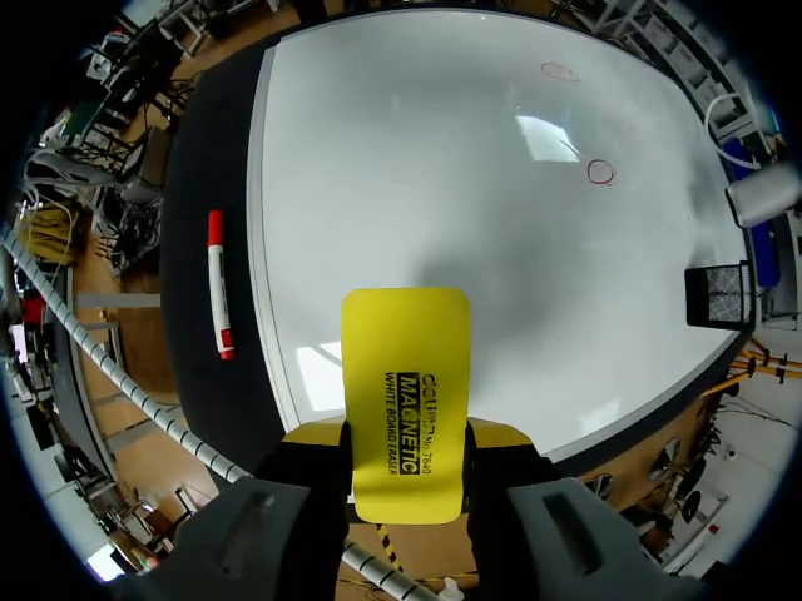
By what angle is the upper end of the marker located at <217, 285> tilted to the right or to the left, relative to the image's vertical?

To the left by 4°

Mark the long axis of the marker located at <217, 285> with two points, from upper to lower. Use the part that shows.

<216, 209> and <227, 359>

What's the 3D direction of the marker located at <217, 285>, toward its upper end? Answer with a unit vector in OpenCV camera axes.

[-0.16, -0.99, 0.03]

